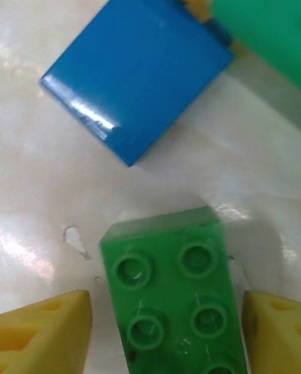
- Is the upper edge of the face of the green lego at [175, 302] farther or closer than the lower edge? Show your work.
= Normal (right, down, forward): x=-0.04, y=0.10, z=-0.99
Result: closer
